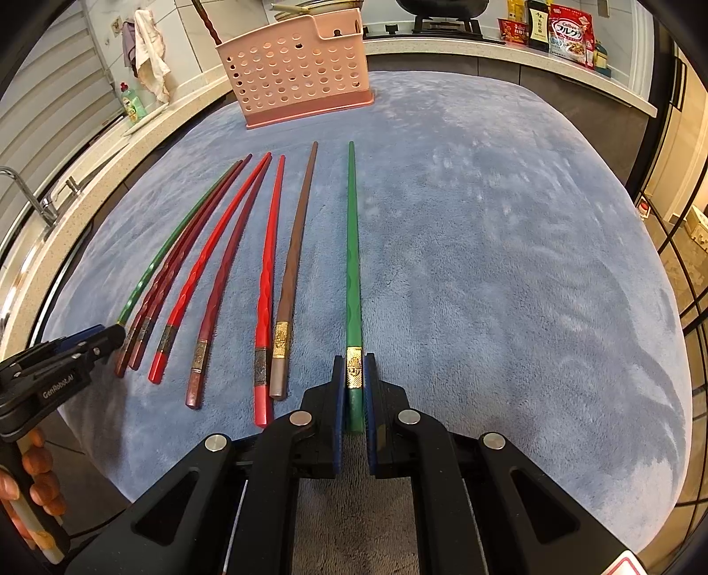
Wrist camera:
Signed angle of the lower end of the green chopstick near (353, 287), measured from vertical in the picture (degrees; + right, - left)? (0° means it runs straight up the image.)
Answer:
1
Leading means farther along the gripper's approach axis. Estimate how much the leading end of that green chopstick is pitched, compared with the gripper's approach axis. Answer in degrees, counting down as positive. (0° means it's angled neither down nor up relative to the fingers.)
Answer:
-42
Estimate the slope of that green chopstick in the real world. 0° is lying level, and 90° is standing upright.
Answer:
2 deg
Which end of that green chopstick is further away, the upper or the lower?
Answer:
The upper end
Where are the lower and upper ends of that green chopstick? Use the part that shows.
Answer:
(355, 432) and (351, 141)
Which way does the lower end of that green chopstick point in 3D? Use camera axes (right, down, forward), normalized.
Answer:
(0.01, 0.82, -0.57)
